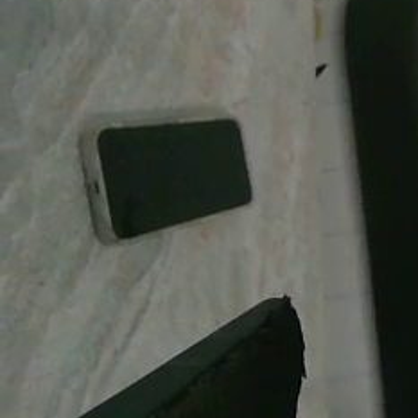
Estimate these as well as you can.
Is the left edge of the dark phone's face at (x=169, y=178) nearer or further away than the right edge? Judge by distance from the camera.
nearer
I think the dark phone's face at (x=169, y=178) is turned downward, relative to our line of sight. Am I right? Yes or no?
no
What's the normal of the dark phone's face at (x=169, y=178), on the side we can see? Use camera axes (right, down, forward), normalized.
[0.80, -0.15, -0.59]
